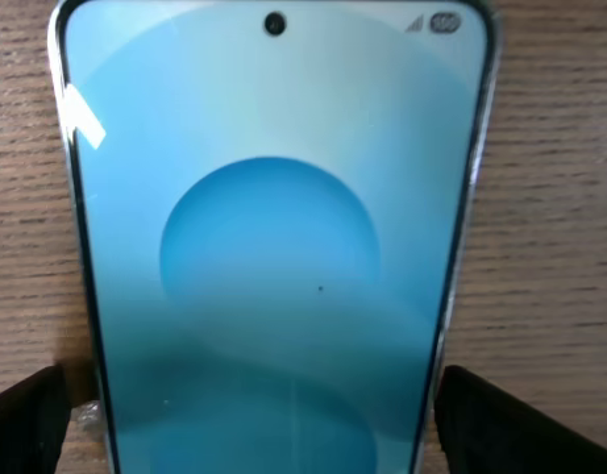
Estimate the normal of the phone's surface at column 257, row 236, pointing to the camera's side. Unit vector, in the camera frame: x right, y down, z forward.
(0.12, 0.32, -0.94)
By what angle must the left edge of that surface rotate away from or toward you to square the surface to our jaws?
Turn it away from me by 1 degree.
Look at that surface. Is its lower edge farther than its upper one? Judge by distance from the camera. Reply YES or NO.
YES
